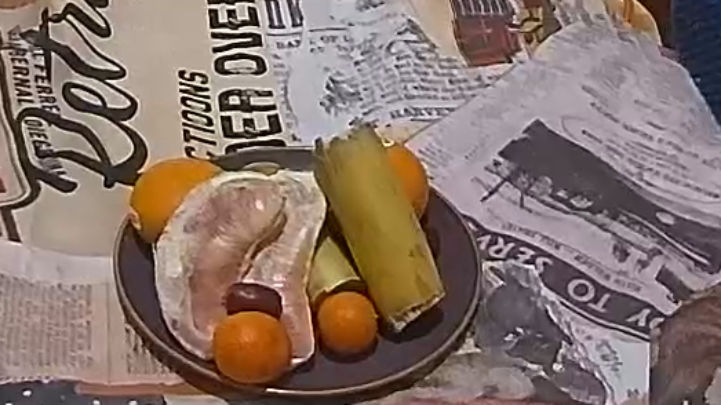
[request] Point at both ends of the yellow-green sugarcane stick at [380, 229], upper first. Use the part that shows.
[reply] [342, 133] and [418, 323]
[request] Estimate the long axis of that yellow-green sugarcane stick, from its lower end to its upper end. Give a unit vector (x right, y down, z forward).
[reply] (-0.35, -0.94, 0.04)
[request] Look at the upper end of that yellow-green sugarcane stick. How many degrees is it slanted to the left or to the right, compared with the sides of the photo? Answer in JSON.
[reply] {"direction": "left", "degrees": 22}
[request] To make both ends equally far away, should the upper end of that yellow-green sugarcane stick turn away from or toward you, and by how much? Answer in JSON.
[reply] {"turn": "none", "degrees": 0}
